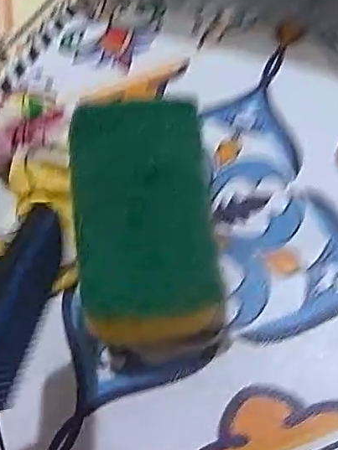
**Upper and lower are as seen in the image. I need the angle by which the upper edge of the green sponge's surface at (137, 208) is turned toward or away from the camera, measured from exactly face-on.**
25 degrees away

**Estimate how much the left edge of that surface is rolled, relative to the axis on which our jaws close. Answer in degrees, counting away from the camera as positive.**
1

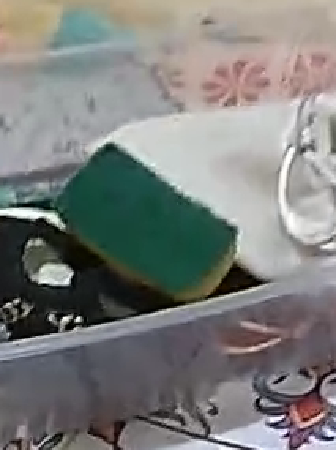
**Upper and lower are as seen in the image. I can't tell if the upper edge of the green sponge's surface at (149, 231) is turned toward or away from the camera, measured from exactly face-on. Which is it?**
away

